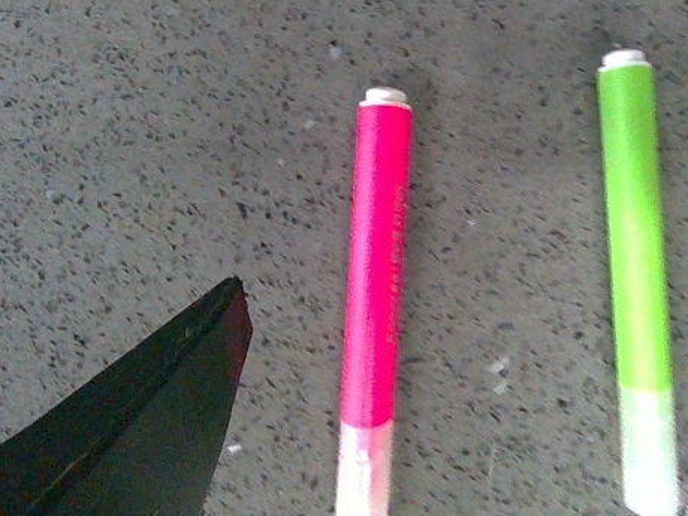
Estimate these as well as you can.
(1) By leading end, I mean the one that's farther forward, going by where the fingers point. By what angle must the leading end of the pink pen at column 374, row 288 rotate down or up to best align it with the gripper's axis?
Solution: Turn it 56° down.
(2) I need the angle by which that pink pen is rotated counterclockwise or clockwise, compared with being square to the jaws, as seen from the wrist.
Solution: 3° clockwise.
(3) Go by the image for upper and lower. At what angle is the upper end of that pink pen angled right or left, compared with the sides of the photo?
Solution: 4° right.
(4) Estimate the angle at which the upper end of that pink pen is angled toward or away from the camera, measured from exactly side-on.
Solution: 9° toward.
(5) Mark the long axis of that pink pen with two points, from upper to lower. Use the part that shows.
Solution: column 387, row 88 and column 360, row 515
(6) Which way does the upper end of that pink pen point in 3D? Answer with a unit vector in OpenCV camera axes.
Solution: x=0.06, y=-0.99, z=-0.09
